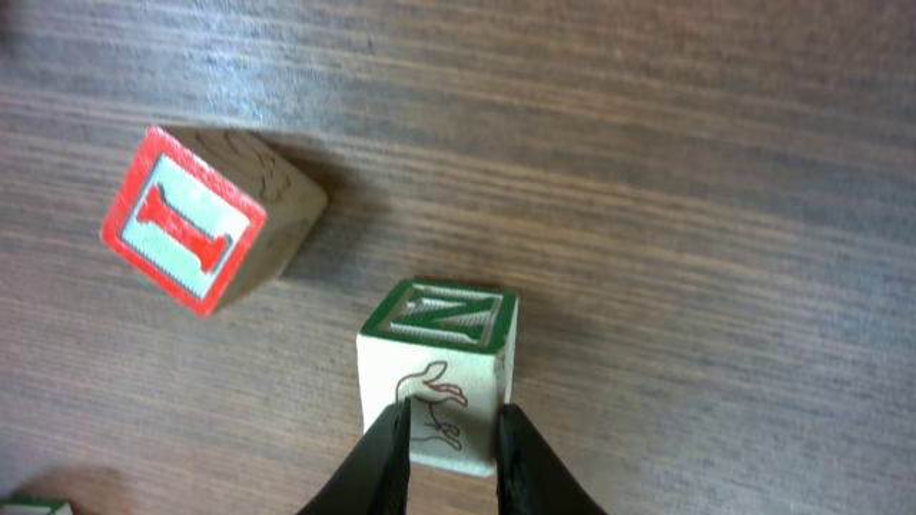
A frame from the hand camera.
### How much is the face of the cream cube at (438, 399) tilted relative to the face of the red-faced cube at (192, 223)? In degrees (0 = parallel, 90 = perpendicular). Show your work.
Normal (right, down, forward): (-0.22, 0.26, -0.94)
Other normal: (-0.14, 0.26, -0.96)
Result: 5 deg

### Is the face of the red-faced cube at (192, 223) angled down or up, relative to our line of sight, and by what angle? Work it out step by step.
Normal (right, down, forward): (-0.14, 0.26, -0.96)
Result: down by 14 deg

